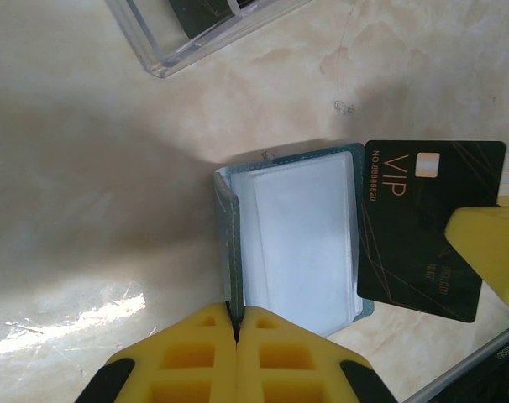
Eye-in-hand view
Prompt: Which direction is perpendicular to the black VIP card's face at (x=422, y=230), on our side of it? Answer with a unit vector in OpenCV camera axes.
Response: (-0.50, 0.16, -0.85)

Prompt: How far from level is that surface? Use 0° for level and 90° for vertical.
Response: 60 degrees.

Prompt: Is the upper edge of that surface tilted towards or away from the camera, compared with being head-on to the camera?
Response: Towards the camera.

